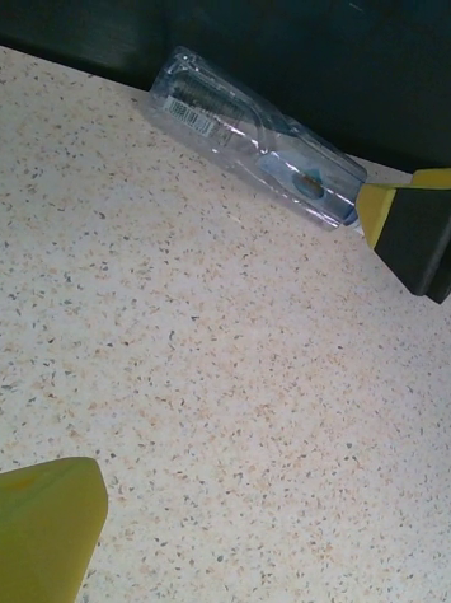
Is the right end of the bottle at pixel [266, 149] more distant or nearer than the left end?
more distant
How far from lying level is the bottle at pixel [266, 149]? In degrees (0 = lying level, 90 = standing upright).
5°
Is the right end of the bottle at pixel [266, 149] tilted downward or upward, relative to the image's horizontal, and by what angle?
downward by 33°
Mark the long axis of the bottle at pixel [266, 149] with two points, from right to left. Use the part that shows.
[363, 213] and [157, 77]
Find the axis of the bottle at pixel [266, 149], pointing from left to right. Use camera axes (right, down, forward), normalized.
[0.85, 0.38, 0.36]
